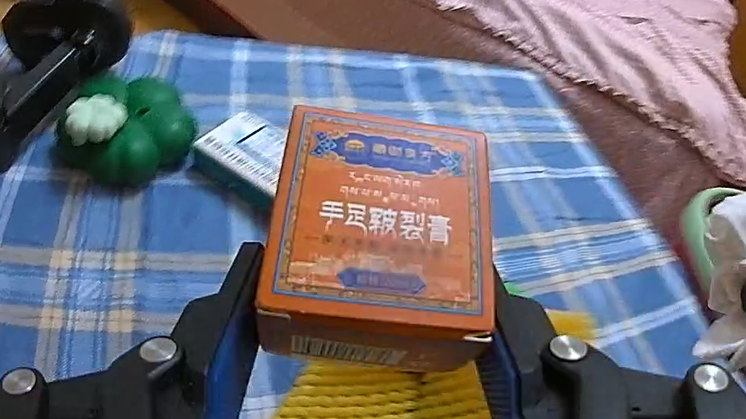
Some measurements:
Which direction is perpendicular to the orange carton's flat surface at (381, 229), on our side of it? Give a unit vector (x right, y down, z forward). [0.11, -0.38, -0.92]
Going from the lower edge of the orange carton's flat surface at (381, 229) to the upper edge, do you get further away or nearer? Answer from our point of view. Further away
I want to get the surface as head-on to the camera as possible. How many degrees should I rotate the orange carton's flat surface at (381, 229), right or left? Turn it left by 8°
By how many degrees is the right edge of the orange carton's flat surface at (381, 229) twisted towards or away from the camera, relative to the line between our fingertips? Away by 5°
